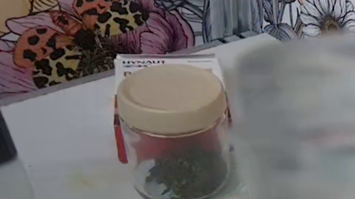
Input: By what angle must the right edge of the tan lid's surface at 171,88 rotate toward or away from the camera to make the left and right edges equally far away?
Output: Turn it away from the camera by 1°.
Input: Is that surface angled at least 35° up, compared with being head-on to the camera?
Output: Yes.
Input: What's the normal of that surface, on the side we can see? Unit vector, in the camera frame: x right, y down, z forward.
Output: (-0.01, -0.68, -0.74)
